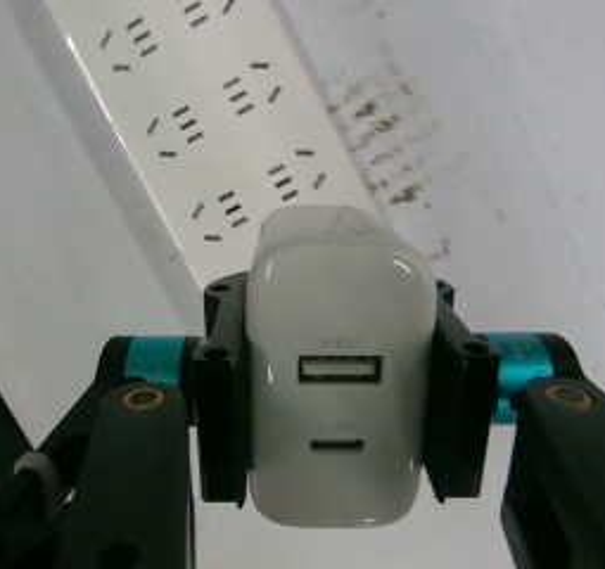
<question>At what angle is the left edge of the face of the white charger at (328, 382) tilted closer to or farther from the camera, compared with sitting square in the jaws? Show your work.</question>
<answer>Normal (right, down, forward): [0.06, 0.23, -0.97]
Line between the fingertips: [1.00, 0.01, 0.07]
Result: 1° farther</answer>
